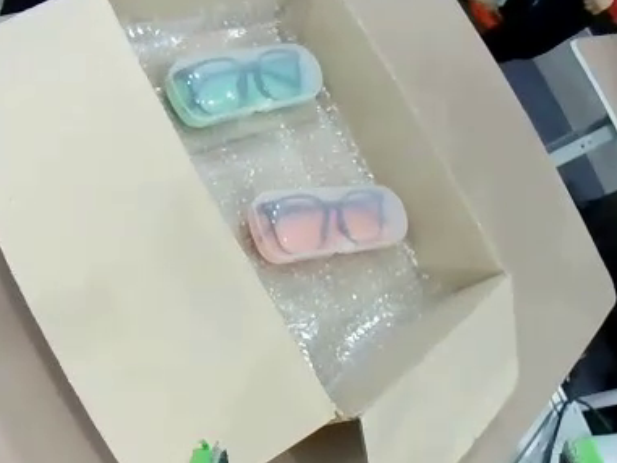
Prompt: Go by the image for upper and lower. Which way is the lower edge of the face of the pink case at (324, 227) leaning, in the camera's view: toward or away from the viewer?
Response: Toward

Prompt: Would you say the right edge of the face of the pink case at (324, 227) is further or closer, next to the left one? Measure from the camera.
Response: Further

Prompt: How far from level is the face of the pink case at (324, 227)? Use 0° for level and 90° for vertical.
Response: 9 deg

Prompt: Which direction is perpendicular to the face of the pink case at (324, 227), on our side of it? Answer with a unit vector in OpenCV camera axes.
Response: [0.56, -0.22, -0.80]

